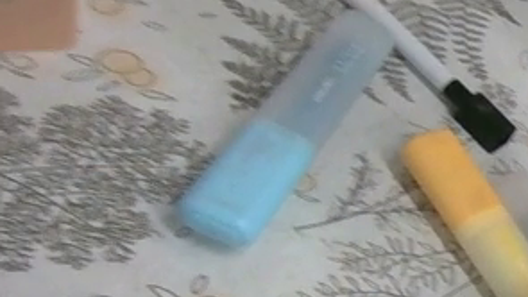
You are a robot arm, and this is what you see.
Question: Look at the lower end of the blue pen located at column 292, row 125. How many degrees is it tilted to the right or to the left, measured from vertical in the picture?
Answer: 38° left

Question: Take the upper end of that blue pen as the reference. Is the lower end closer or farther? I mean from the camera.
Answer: Closer

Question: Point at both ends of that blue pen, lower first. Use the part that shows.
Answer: column 206, row 237 and column 374, row 20

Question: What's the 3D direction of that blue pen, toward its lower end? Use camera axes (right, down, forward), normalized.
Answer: (-0.46, 0.66, -0.59)

